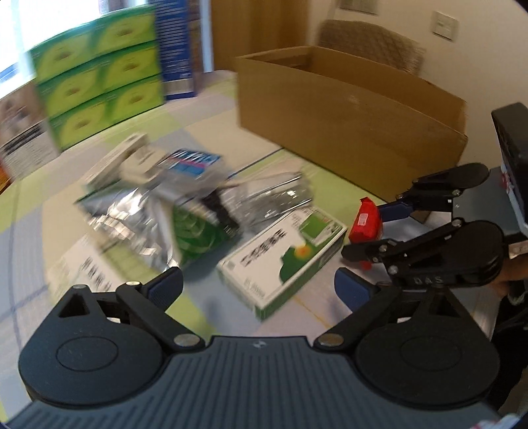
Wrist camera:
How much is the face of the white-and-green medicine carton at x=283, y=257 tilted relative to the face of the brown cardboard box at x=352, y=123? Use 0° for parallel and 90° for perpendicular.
87 degrees
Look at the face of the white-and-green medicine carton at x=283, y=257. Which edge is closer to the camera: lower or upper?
the lower edge
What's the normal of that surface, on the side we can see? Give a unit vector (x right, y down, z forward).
[0.02, -0.69, -0.72]
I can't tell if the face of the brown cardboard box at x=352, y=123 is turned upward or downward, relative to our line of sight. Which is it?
downward
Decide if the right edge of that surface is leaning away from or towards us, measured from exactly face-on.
towards us
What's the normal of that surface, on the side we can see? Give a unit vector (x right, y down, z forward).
[-0.66, 0.56, -0.49]
